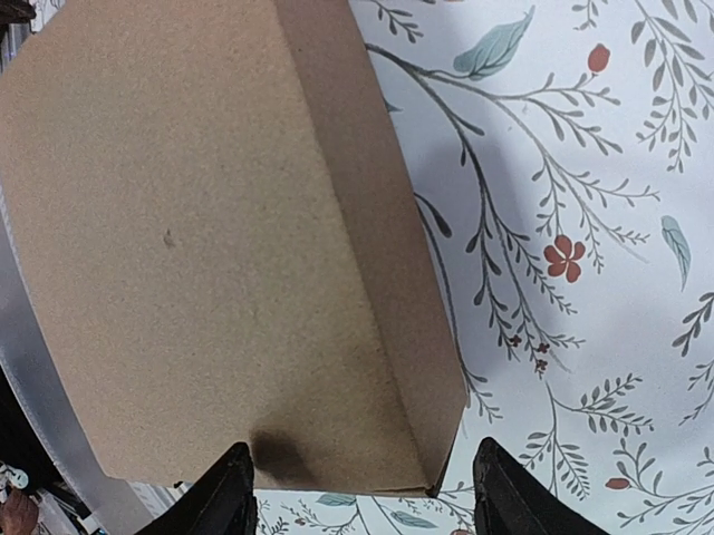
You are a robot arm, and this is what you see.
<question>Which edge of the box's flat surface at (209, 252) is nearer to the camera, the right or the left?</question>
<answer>Right.</answer>
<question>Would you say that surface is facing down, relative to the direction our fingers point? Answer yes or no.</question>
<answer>No.</answer>
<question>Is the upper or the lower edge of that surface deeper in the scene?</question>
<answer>Lower.</answer>
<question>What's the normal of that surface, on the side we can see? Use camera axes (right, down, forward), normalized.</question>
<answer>(-0.31, 0.22, -0.93)</answer>
